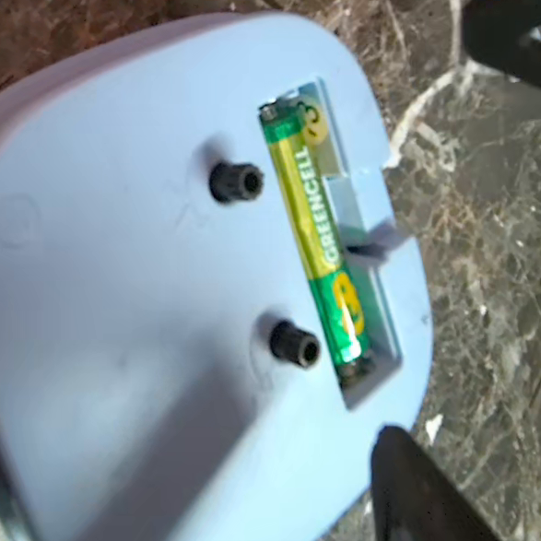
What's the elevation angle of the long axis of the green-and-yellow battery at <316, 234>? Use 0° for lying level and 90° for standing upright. 1 degree
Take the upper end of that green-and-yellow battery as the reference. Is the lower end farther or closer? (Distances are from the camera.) farther
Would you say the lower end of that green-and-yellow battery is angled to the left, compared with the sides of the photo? no
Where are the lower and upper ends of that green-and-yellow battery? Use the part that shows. <361, 380> and <275, 102>
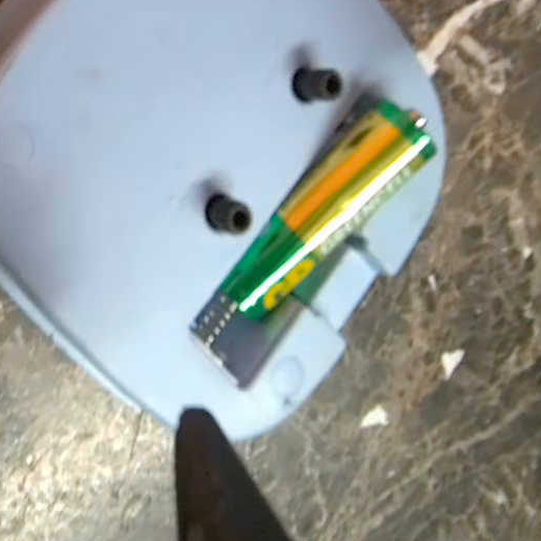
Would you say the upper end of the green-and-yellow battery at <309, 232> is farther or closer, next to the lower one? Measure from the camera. farther
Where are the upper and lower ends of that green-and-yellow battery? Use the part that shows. <412, 110> and <208, 351>
